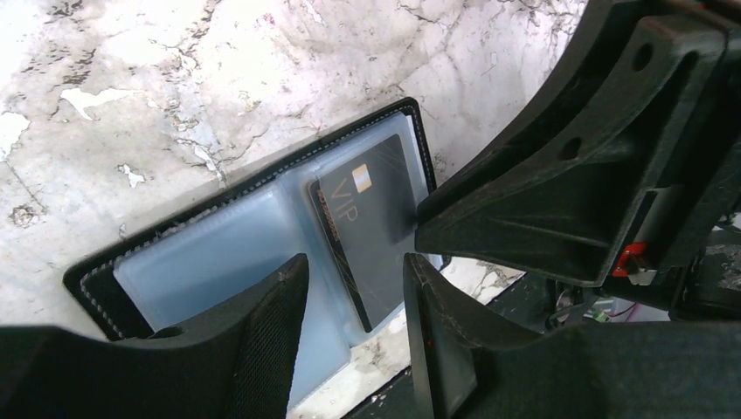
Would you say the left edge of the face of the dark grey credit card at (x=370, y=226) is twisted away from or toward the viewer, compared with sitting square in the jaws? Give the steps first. Normal (right, down, forward): (0.60, 0.16, -0.78)
Line between the fingertips: (1.00, 0.00, 0.00)
Result: Toward.
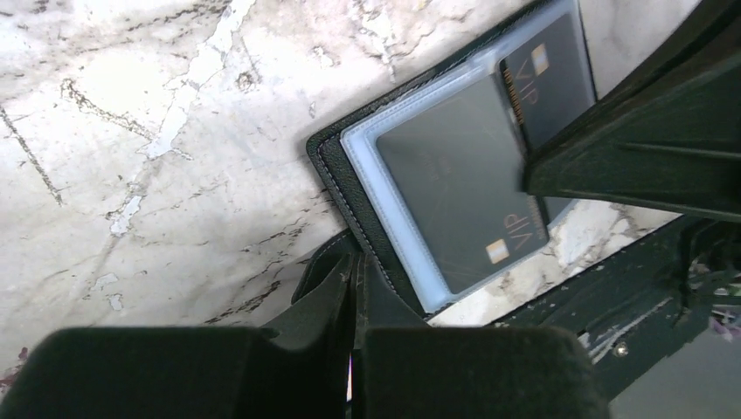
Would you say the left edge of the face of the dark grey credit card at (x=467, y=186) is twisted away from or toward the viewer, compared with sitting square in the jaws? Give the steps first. Normal (right, down, forward): (0.28, 0.27, -0.92)
Line between the fingertips: (1.00, 0.00, 0.00)
Result: Toward.
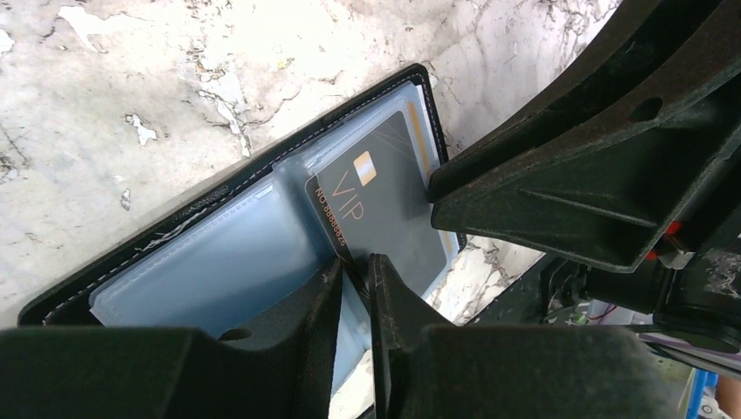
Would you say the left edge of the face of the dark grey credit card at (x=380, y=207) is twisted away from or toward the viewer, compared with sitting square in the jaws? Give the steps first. Normal (right, down, forward): (0.71, 0.15, -0.69)
Line between the fingertips: (1.00, 0.00, 0.00)
Result: Toward.
